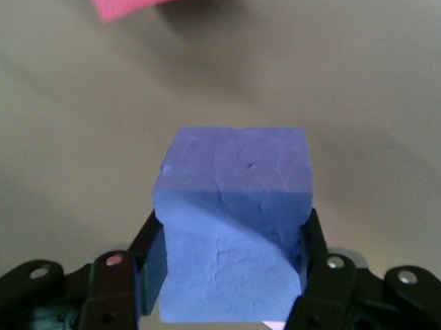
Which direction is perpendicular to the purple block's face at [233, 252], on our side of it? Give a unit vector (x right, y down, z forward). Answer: (-0.09, 0.45, -0.89)
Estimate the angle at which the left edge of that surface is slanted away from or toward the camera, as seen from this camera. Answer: Away by 4 degrees.
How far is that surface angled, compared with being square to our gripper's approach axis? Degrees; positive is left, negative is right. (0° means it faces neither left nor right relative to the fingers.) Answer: 0
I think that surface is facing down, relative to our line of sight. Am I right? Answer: Yep.
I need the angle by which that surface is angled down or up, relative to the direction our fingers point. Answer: Down by 11 degrees.
